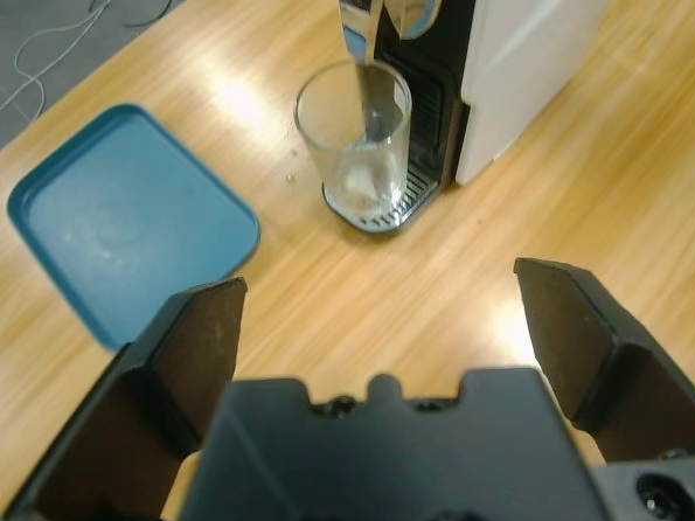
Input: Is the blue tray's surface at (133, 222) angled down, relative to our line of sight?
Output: No
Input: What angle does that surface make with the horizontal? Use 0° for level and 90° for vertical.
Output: 0°
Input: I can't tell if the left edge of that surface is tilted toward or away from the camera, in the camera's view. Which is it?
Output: Away from the camera
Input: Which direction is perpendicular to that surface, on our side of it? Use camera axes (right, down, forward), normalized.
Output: (-0.15, -0.37, -0.92)
